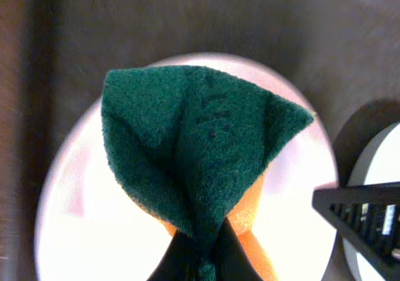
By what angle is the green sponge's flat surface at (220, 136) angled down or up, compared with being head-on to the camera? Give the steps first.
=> Normal (right, down, forward): [-0.01, -0.15, -0.99]
Result: 9 deg up.
